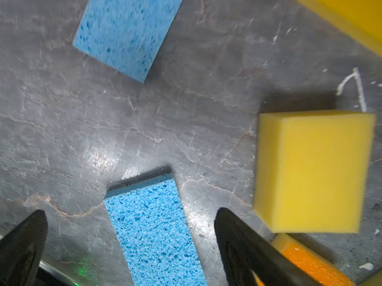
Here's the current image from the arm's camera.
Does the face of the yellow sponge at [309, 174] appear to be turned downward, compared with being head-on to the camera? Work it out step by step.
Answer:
Normal (right, down, forward): [0.23, 0.26, -0.94]
Result: yep
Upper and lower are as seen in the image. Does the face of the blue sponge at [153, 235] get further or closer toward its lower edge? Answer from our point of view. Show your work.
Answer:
Normal (right, down, forward): [0.24, 0.25, -0.94]
Result: further
